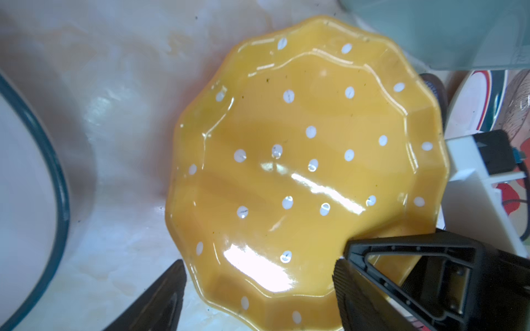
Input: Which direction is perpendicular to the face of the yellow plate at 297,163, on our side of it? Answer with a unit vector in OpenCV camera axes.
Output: (0.21, 0.16, -0.96)
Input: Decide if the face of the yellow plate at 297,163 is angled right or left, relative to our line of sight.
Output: right
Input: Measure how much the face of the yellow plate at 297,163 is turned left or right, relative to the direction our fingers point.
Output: 11° right
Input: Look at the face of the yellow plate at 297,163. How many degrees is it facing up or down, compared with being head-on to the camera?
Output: 9° down
